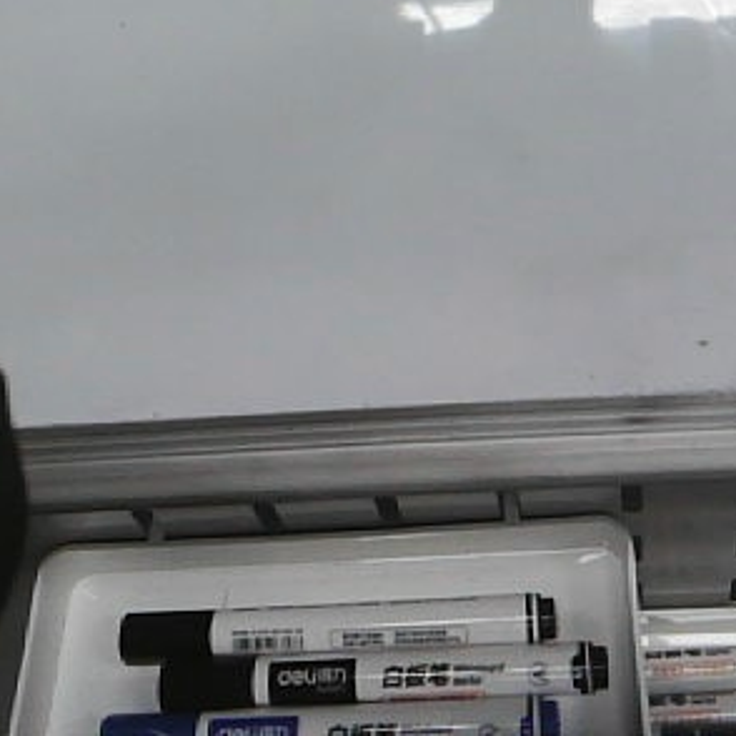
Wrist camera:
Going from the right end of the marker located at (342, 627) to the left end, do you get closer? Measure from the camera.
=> No
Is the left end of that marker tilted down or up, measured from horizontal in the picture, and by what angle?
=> Down by 3°
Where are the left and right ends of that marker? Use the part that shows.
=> (119, 639) and (556, 617)
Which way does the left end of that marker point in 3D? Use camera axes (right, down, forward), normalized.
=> [-0.99, 0.05, 0.16]
